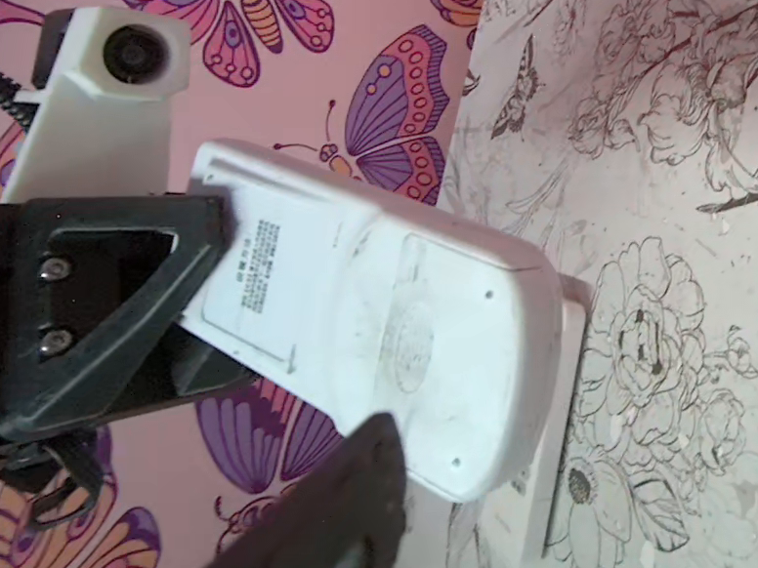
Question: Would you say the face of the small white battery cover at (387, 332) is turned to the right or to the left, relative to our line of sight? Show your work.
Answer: Normal (right, down, forward): [-0.79, 0.08, -0.61]
Result: to the left

